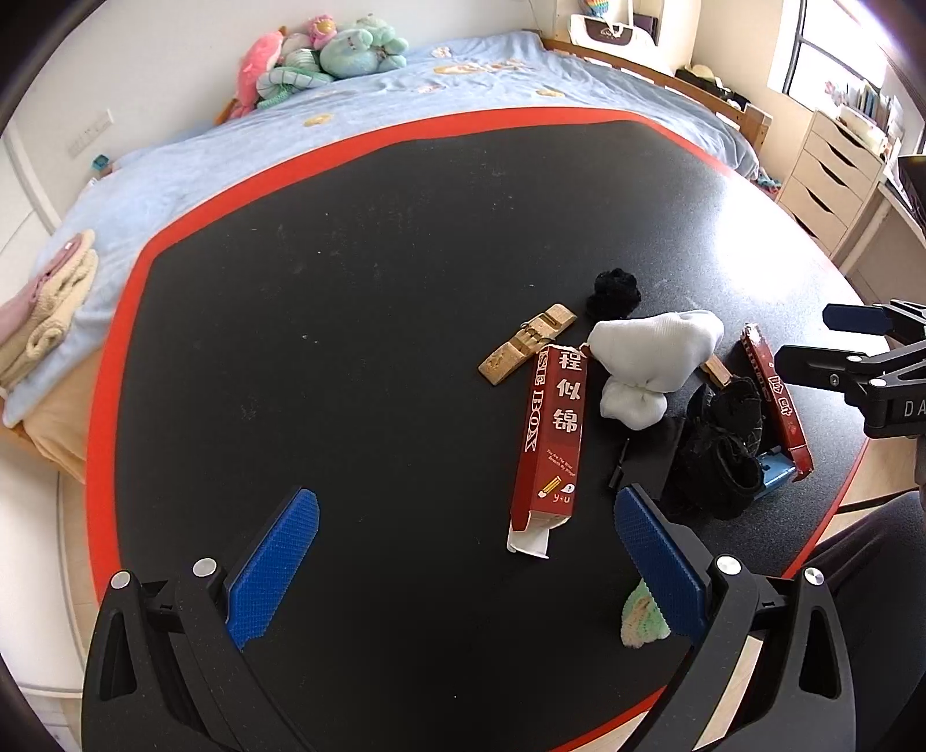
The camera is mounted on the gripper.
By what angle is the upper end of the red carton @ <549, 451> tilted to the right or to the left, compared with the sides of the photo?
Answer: 8° to the right.
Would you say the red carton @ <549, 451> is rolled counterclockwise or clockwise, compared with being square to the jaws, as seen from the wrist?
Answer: Clockwise.
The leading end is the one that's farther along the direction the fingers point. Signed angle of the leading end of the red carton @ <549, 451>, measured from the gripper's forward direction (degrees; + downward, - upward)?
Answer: -48
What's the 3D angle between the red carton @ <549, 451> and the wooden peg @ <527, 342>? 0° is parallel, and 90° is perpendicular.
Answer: 37°.
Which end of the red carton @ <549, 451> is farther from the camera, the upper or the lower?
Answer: The upper end.
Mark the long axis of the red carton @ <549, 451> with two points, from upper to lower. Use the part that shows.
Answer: <560, 345> and <532, 556>
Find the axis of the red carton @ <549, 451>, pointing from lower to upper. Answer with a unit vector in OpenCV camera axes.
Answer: x=0.22, y=-0.85, z=0.48
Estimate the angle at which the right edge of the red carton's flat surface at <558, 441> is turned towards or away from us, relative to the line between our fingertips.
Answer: 3° towards us.
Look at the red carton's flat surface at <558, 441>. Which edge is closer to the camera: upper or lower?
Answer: The lower edge.
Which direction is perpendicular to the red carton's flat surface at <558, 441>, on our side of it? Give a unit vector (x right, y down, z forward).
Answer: x=-0.05, y=-0.50, z=-0.87
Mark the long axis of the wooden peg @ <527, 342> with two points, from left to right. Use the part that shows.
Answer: <485, 378> and <569, 306>
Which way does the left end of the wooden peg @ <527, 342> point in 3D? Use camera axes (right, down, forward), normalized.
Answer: x=-0.75, y=0.62, z=-0.23
